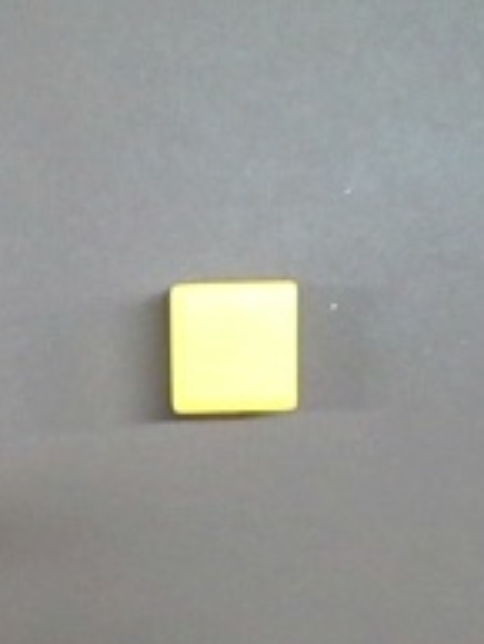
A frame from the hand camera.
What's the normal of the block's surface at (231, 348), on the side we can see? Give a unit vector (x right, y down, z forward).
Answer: (0.00, -0.04, -1.00)
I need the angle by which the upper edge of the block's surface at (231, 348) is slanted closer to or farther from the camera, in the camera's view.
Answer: 1° farther from the camera
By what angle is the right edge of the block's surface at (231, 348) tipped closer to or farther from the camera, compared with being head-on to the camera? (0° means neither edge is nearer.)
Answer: 0°
